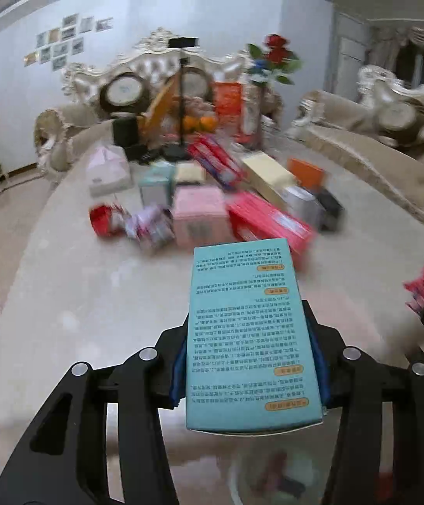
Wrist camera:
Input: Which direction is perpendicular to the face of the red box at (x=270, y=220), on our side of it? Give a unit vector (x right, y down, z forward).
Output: x=-0.28, y=-0.56, z=-0.78
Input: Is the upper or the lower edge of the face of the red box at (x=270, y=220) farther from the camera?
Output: upper
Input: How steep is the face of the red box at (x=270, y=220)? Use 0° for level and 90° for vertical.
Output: 20°
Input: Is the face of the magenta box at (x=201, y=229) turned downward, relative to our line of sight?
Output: yes
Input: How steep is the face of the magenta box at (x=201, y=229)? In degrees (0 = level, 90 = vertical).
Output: 83°
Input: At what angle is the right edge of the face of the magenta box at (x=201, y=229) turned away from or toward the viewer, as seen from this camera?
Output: away by 2°
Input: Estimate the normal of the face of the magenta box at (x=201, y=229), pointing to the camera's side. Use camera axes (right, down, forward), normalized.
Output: x=0.07, y=0.55, z=-0.84
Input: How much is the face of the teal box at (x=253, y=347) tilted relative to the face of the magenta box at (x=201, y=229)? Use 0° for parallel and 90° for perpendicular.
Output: 79°
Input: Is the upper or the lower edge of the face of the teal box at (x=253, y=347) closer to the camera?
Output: lower
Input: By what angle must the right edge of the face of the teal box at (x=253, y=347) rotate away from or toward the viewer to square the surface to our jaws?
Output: turn it away from the viewer by 9°
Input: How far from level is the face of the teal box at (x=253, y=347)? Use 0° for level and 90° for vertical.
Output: 15°
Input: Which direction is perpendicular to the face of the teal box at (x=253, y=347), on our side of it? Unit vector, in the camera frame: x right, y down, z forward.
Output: x=-0.25, y=-0.67, z=-0.70
